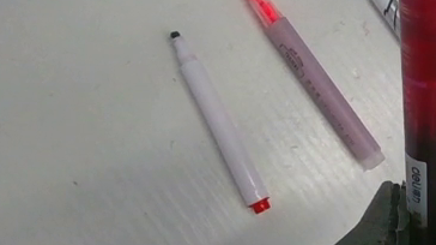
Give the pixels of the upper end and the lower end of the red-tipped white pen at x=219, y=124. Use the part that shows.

x=173, y=31 and x=263, y=211

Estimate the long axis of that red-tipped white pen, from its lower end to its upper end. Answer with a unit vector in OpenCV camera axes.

x=-0.42, y=-0.90, z=0.15

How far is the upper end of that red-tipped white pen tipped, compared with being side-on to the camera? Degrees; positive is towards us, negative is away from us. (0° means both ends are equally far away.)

-9

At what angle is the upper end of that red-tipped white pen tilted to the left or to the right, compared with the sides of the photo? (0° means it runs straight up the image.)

27 degrees left.

